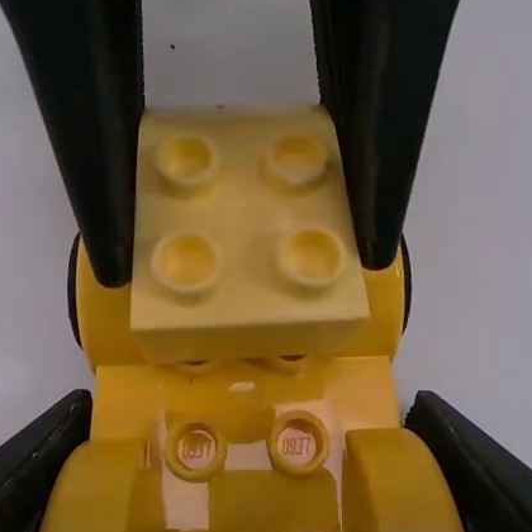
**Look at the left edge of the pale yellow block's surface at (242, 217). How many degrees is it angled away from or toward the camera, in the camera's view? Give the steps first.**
Normal (right, down, forward): x=0.04, y=-0.36, z=-0.93
Result: 0 degrees

